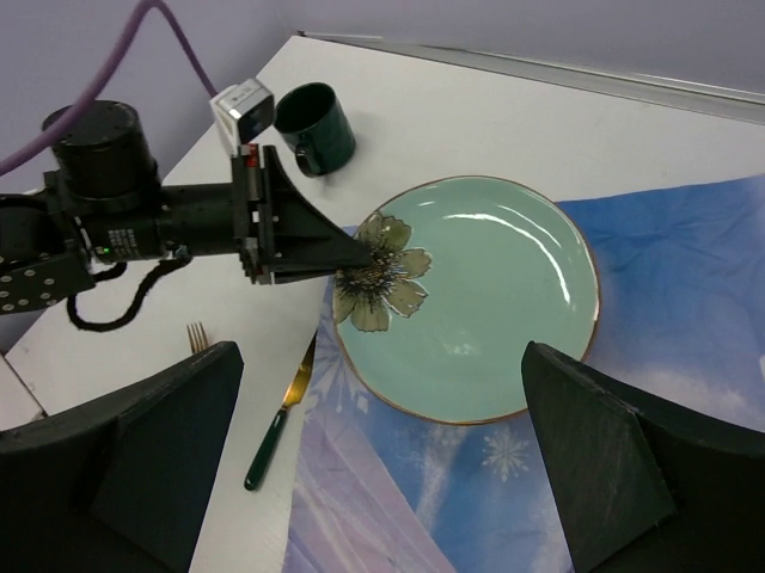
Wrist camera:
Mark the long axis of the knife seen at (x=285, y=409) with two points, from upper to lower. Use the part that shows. (x=320, y=336) and (x=248, y=490)
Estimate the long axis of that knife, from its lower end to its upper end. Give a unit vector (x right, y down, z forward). (0.37, -0.85, 0.37)
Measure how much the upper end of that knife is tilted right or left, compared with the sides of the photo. right by 25 degrees
